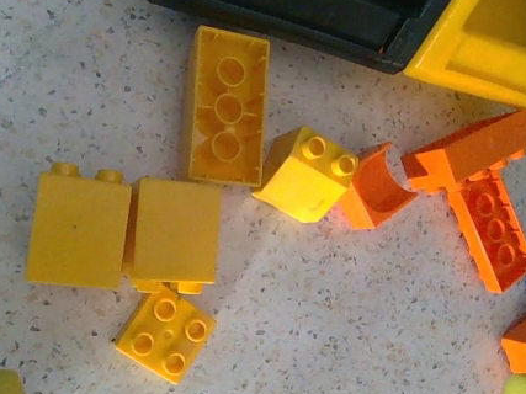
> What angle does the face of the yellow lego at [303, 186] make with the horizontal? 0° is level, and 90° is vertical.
49 degrees
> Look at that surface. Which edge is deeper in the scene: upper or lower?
lower
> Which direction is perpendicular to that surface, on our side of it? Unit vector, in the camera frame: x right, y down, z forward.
(-0.05, 0.61, -0.79)
